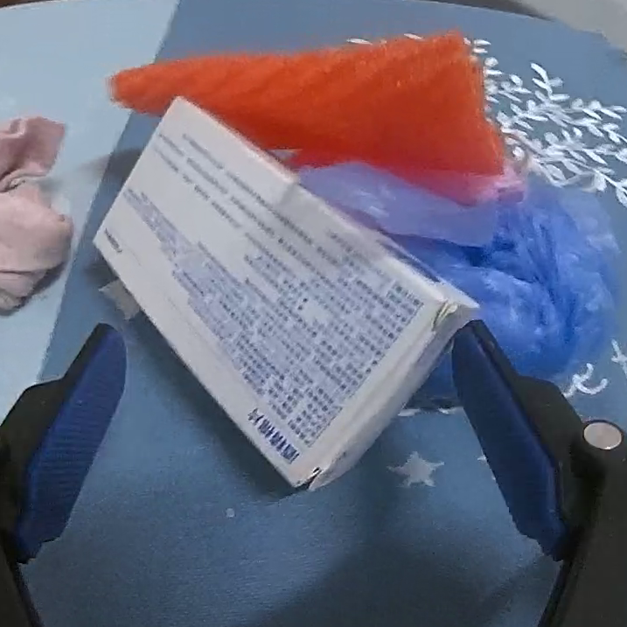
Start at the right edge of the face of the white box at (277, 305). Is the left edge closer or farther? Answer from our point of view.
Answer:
farther
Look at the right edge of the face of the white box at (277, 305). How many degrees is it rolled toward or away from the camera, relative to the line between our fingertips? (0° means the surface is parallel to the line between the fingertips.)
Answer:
toward by 32 degrees
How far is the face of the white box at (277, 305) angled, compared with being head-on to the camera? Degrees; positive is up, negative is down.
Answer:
5
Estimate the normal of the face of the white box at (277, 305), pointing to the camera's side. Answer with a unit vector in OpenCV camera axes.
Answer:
(-0.48, -0.06, -0.88)
